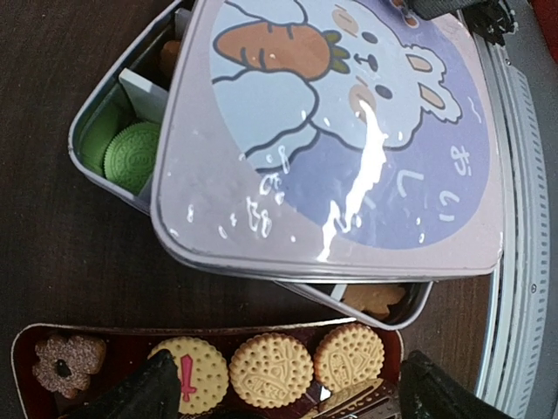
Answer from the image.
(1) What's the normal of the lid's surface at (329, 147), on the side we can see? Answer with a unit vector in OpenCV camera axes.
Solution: (0.26, -0.12, -0.96)
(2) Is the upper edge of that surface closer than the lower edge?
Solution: no
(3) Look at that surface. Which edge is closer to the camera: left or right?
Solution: left
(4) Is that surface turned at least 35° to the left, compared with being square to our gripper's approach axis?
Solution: no
